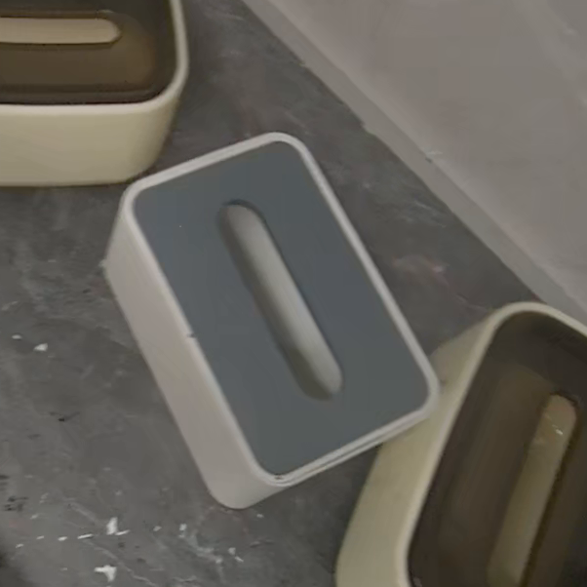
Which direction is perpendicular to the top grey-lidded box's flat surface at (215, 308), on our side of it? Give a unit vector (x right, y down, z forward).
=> x=0.40, y=-0.45, z=-0.79
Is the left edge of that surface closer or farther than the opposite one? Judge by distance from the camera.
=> Closer
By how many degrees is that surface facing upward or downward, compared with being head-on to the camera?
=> 28° up
